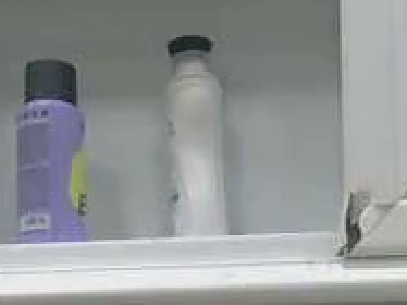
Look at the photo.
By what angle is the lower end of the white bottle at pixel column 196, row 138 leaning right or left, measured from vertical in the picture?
2 deg right

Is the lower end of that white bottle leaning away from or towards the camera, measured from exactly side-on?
Towards

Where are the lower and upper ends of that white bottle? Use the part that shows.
column 199, row 235 and column 192, row 35

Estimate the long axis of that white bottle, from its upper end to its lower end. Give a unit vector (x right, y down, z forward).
(0.03, 0.95, -0.31)

